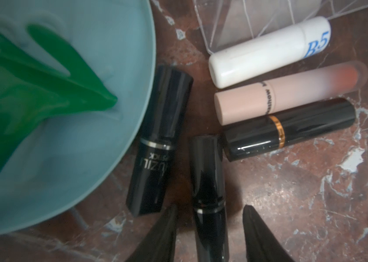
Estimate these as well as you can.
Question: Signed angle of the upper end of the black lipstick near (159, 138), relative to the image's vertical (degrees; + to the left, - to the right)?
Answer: -14

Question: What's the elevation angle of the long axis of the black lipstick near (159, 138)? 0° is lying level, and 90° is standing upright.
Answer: 4°

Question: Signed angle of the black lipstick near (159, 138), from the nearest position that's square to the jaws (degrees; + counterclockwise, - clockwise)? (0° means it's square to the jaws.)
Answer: -17

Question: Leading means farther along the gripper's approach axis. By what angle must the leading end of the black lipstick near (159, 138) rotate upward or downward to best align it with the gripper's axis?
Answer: turn it downward by 62°

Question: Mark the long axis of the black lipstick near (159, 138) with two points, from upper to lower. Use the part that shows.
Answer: (176, 69) and (140, 216)

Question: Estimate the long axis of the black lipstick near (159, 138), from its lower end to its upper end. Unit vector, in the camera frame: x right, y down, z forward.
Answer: [0.25, -0.97, -0.03]

